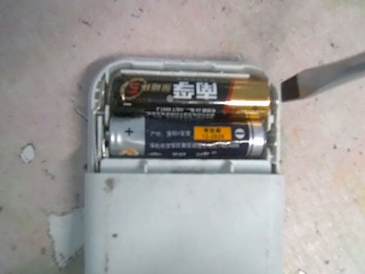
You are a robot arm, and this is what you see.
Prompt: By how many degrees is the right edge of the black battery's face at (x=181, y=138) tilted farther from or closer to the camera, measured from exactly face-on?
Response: 5° farther from the camera

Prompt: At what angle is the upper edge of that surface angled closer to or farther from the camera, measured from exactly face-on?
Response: 6° farther from the camera

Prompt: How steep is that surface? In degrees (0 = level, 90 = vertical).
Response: 2°

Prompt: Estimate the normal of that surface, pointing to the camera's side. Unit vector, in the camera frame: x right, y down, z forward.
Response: [0.09, -0.10, -0.99]

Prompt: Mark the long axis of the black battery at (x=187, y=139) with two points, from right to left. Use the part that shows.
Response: (x=266, y=142) and (x=108, y=137)

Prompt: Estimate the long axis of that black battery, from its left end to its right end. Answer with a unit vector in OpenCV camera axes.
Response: [1.00, 0.03, 0.09]

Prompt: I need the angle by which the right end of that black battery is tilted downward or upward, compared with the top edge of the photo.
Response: 2° downward

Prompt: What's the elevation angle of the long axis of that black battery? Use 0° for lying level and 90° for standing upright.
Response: 2°

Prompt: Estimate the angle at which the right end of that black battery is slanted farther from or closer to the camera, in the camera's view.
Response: 6° farther from the camera

